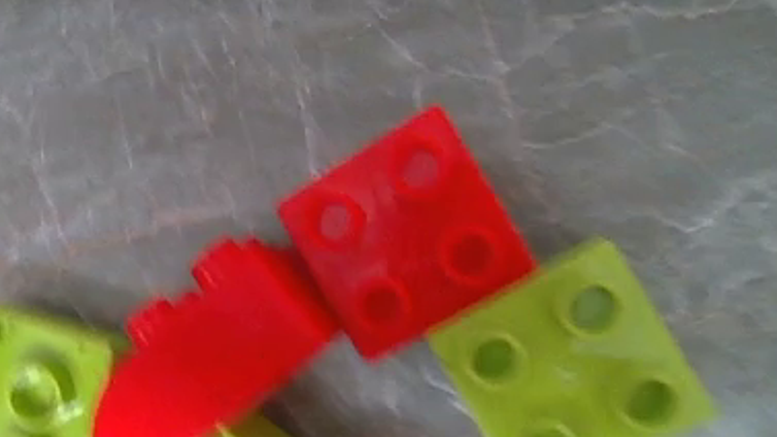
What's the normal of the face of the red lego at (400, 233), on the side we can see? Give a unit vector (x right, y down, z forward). x=-0.02, y=0.00, z=-1.00
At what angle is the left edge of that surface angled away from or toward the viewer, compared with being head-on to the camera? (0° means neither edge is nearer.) away from the viewer by 1°
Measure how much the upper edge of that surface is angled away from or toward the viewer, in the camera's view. toward the viewer by 1°
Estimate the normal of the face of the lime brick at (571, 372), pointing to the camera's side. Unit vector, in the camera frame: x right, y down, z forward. x=-0.12, y=0.01, z=-0.99
